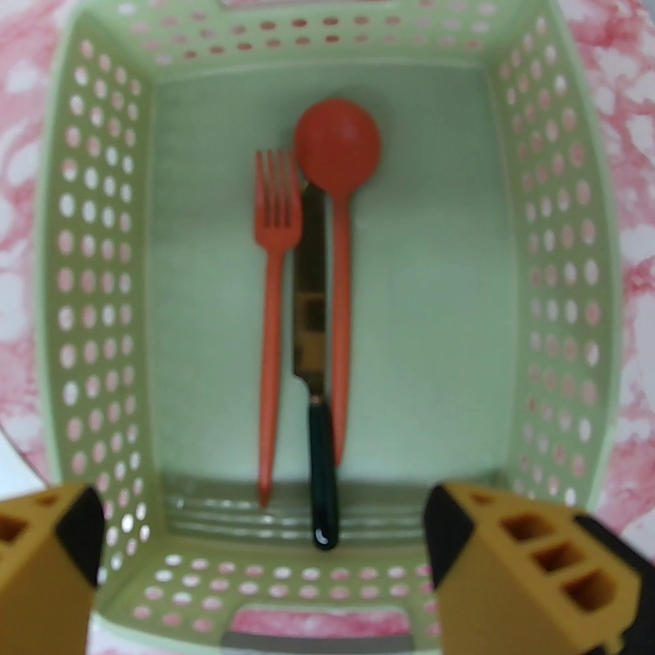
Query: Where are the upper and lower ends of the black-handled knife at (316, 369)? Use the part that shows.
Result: (301, 184) and (324, 550)
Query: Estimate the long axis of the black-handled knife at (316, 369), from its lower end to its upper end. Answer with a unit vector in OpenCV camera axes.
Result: [-0.07, -1.00, -0.01]
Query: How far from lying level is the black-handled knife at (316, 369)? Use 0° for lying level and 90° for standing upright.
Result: 3 degrees.
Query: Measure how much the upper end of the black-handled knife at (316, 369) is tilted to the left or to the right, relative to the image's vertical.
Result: To the left by 3 degrees.
